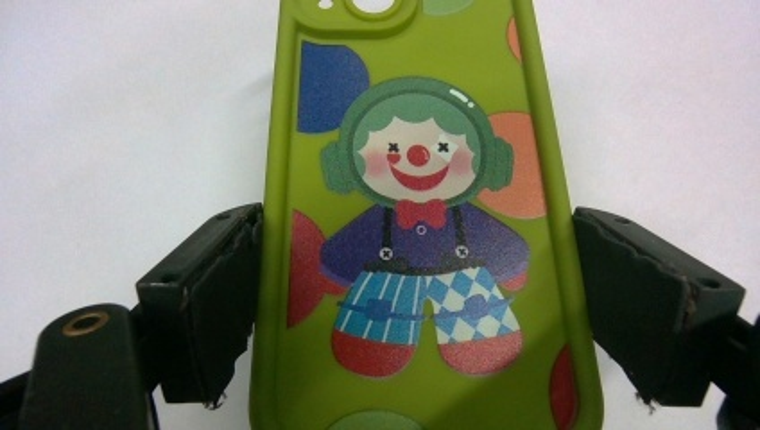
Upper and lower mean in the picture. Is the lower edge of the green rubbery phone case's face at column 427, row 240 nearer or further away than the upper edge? Nearer
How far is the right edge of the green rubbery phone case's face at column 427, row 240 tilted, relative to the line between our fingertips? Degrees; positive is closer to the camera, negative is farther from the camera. -1
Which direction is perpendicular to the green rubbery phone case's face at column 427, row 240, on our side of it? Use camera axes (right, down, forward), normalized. (0.01, -0.31, -0.95)
